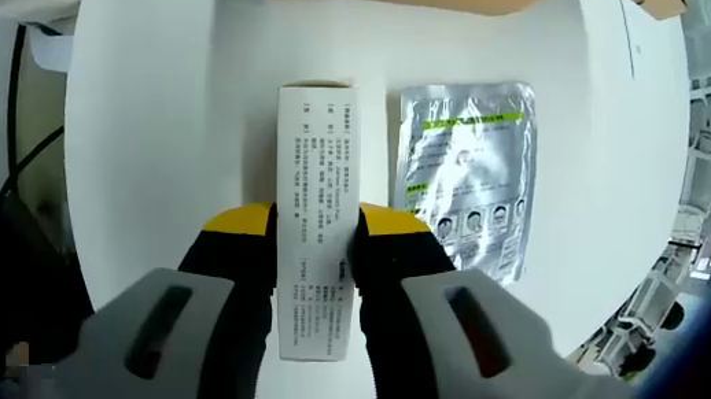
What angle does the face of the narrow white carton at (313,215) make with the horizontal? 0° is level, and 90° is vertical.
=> 8°
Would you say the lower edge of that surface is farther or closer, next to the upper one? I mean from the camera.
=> farther
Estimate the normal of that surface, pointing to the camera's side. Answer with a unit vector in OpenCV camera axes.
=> x=0.13, y=0.18, z=-0.98
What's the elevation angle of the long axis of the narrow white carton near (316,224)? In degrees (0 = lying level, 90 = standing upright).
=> 6°
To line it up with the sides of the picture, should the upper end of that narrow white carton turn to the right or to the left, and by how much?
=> turn it 1° left
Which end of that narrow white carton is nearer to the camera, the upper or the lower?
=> upper
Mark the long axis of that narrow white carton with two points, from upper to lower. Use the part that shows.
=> (318,84) and (311,360)
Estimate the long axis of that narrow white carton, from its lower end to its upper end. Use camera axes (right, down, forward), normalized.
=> x=0.01, y=-0.98, z=-0.18
